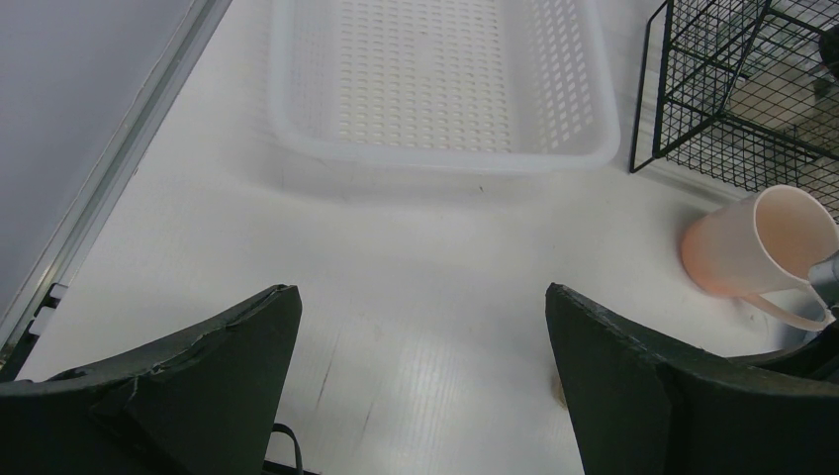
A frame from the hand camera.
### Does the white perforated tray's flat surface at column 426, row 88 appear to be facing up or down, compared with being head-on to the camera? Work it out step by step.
Normal (right, down, forward): [0.17, -0.31, -0.94]
Result: Up.

